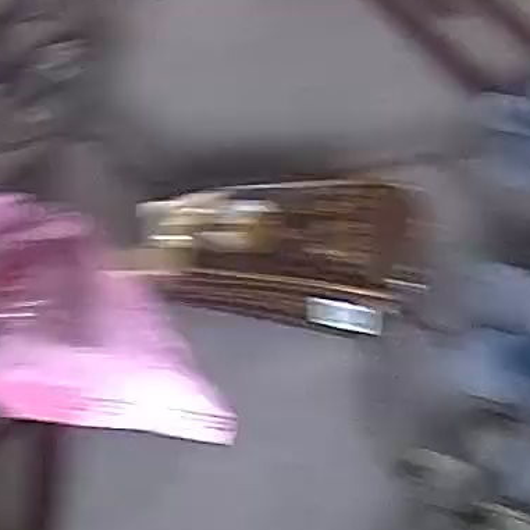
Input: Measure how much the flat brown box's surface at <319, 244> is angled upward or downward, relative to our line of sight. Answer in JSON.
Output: {"direction": "up", "degrees": 35}
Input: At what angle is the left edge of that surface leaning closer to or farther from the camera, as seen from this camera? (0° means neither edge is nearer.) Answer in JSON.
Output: {"direction": "farther", "degrees": 4}
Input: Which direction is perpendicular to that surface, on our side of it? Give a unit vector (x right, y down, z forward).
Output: [-0.11, -0.56, -0.82]
